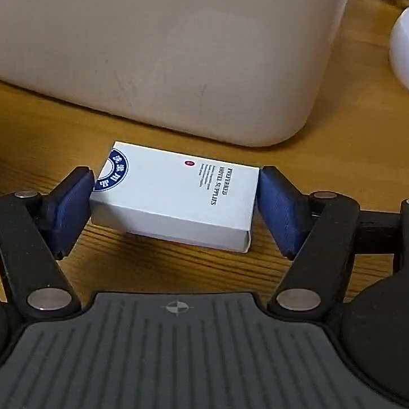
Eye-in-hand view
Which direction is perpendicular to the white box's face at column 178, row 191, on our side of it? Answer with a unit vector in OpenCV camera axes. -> x=0.02, y=-0.50, z=-0.86
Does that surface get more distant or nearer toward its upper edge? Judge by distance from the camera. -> more distant
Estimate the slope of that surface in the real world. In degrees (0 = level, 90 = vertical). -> 5°
